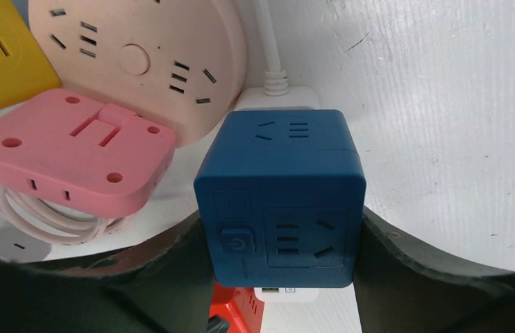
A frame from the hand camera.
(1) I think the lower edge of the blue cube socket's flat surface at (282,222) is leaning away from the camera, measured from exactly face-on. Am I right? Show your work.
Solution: Normal (right, down, forward): x=-0.09, y=0.47, z=-0.88
Result: Yes
